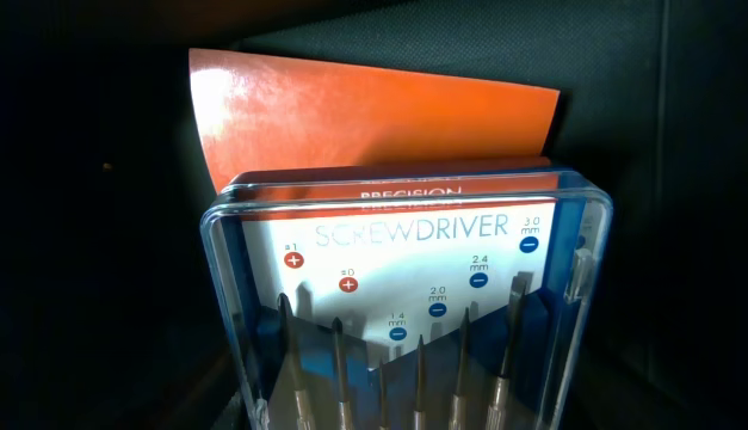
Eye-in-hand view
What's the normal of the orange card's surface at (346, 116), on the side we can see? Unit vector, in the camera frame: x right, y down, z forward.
x=-0.12, y=0.33, z=-0.94

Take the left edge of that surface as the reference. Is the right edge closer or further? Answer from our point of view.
Closer.

